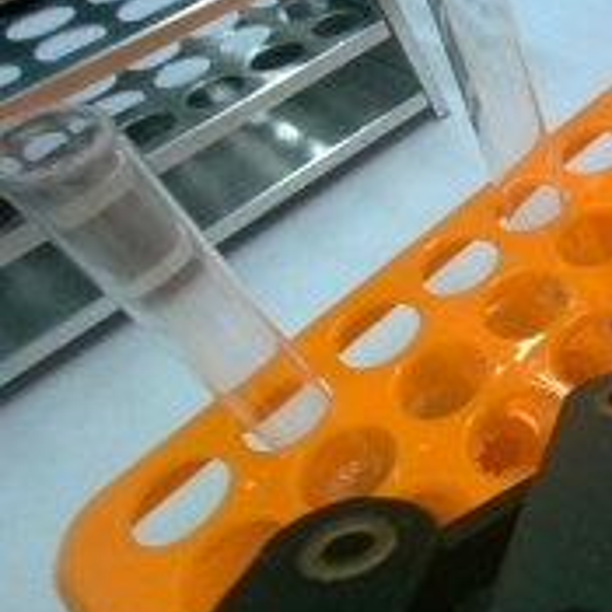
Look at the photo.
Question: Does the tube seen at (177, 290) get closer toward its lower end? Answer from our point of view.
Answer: nope

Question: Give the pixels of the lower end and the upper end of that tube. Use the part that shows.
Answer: (307, 431) and (18, 121)

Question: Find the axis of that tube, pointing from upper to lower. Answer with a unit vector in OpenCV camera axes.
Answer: [0.40, 0.62, 0.68]

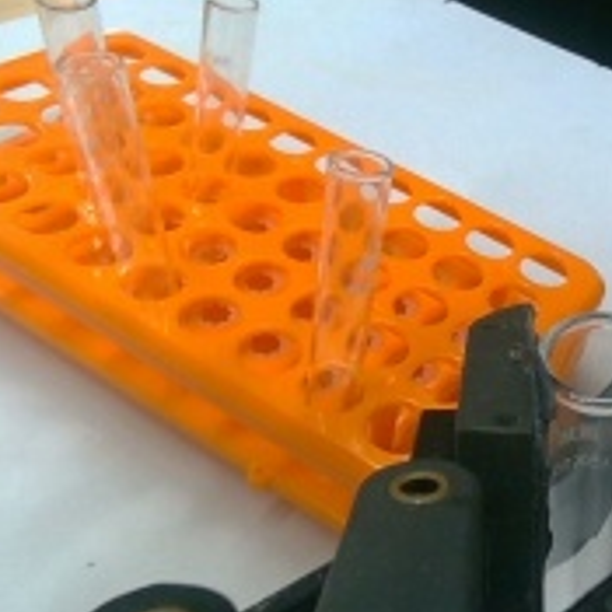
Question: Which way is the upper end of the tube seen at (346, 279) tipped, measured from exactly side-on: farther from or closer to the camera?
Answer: closer to the camera

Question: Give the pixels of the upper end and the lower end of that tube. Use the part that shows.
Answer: (364, 150) and (329, 405)

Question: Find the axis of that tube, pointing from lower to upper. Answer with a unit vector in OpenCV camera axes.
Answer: [0.08, -0.77, -0.64]

